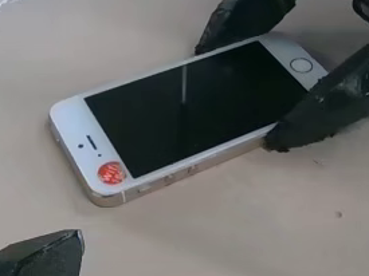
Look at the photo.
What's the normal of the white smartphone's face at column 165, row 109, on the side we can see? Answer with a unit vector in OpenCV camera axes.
[-0.01, -0.70, -0.71]
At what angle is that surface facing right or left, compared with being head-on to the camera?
Left by 3°
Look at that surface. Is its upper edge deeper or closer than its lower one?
Deeper
